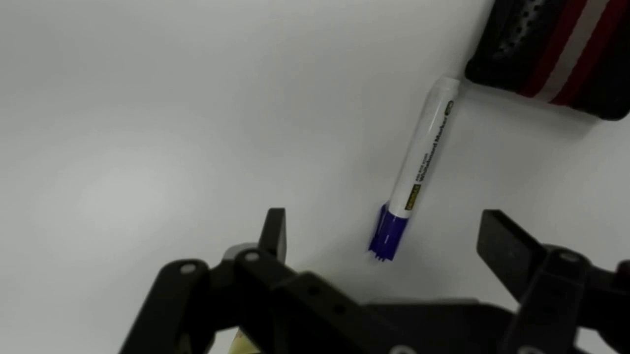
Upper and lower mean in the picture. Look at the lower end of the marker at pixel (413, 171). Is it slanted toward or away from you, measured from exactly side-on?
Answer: away
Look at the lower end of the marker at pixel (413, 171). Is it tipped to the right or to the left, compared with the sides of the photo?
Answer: left
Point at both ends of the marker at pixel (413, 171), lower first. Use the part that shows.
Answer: (377, 258) and (452, 78)
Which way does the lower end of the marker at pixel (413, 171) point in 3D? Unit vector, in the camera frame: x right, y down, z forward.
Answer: x=-0.28, y=0.89, z=0.35
